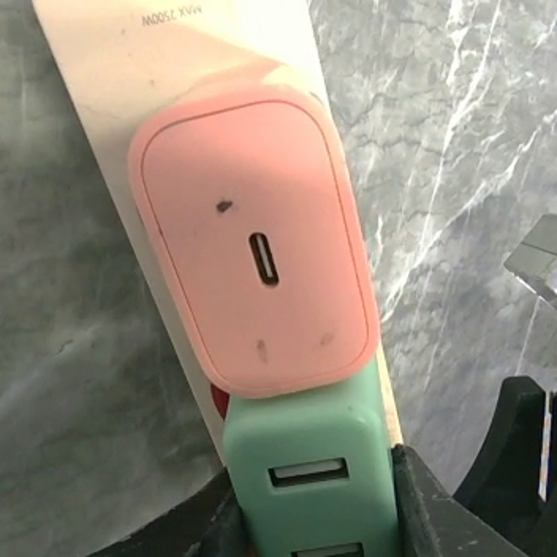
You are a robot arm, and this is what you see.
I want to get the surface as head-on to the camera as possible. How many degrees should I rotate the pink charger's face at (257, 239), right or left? Turn it right by 5 deg.
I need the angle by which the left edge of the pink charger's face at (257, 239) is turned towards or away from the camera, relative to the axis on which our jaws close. Towards by 4 deg.
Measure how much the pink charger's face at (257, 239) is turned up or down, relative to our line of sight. Down by 10 deg.
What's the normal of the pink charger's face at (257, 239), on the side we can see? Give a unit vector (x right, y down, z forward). [-0.06, 0.24, -0.97]
